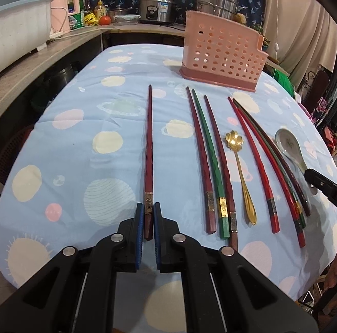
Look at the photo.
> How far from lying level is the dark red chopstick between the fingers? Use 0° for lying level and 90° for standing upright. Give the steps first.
Ends: lower (148, 240); upper (149, 85)
Axis, upper to lower (right, down, forward): x=0.06, y=0.82, z=-0.57
Up: x=0.14, y=-0.54, z=-0.83
Result: 2 degrees
